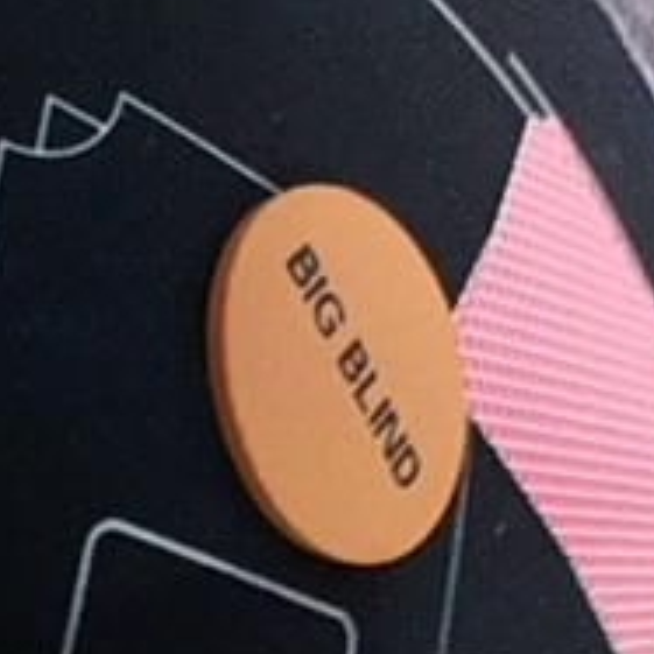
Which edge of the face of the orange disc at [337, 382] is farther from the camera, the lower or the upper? upper
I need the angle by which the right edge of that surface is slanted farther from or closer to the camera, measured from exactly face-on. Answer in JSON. {"direction": "farther", "degrees": 50}
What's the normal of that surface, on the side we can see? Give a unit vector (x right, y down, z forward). (0.75, -0.18, -0.64)
